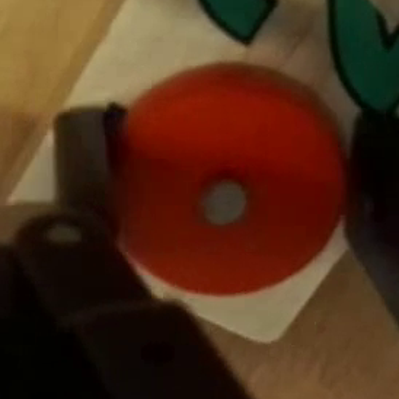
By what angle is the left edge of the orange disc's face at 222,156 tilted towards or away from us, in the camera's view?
towards by 8°
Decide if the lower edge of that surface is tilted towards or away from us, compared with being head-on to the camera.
away
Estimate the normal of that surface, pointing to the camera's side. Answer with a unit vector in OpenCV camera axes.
x=0.12, y=0.34, z=-0.93
